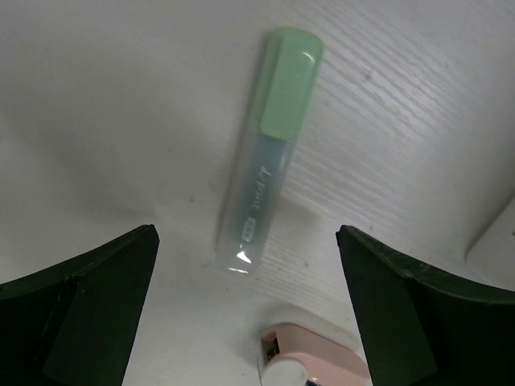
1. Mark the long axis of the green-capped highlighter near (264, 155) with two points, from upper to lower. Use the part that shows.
(299, 29) and (232, 271)
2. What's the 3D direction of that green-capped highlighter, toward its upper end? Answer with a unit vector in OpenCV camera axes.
[0.25, -0.90, -0.34]
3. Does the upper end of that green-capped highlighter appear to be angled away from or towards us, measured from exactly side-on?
towards us
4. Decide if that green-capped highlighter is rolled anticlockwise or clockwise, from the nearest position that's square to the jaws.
clockwise
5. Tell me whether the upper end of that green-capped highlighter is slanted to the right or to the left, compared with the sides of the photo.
to the right
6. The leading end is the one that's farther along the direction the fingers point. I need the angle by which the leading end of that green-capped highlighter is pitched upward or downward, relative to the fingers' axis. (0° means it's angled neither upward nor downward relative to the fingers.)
upward by 61°
